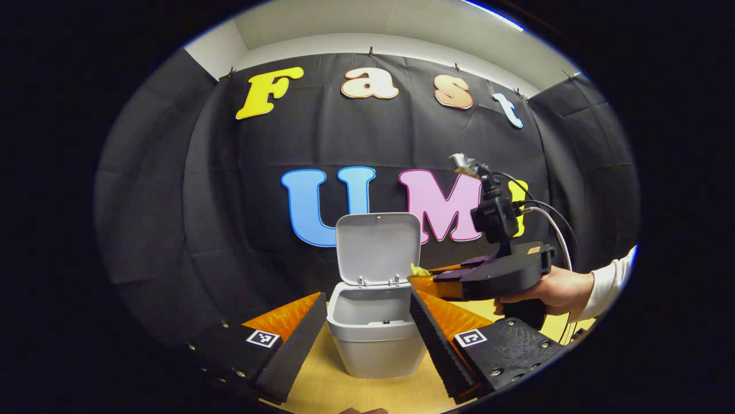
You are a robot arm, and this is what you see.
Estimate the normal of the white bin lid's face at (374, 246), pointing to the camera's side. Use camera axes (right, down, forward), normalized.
[0.02, 0.12, -0.99]

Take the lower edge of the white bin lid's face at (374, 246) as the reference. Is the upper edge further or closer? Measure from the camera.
closer

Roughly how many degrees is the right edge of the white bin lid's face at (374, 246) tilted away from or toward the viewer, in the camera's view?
4 deg away

